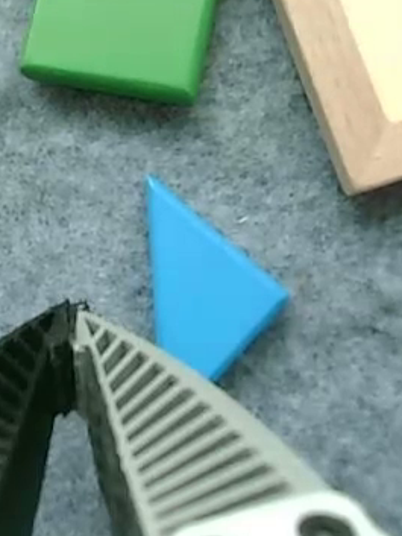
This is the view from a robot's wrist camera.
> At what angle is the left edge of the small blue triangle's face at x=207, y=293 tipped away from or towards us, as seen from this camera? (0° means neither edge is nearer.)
2° away
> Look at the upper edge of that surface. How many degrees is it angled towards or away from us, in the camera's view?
0°
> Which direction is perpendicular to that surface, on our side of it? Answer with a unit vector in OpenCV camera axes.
[-0.04, -0.04, -1.00]
